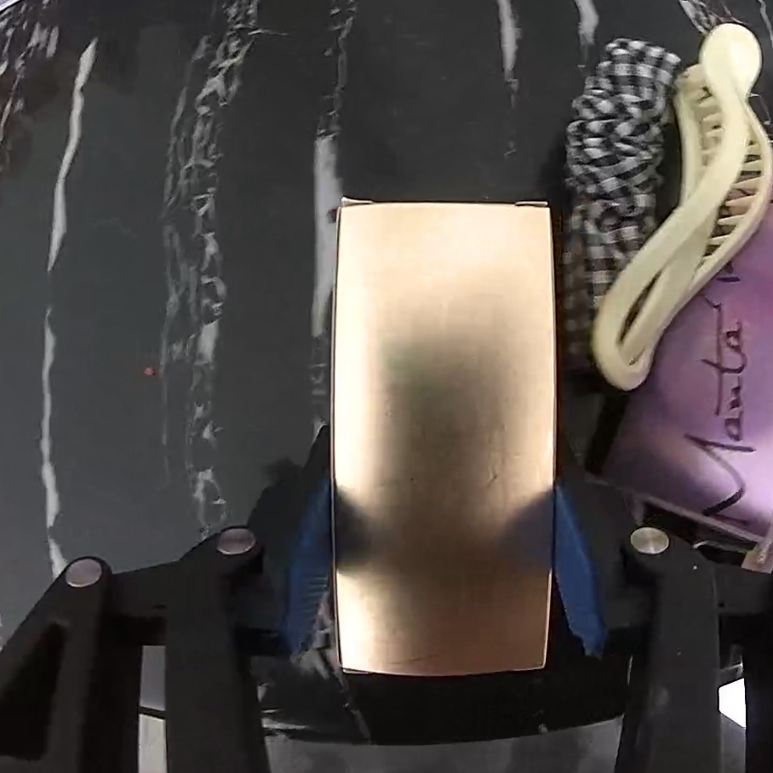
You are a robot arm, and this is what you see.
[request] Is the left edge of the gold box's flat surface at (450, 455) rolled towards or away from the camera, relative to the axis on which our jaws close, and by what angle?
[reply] 0°
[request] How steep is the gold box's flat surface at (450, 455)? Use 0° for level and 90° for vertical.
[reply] 2°
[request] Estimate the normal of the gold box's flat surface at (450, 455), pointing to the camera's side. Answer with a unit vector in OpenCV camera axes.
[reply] (-0.08, 0.00, -1.00)
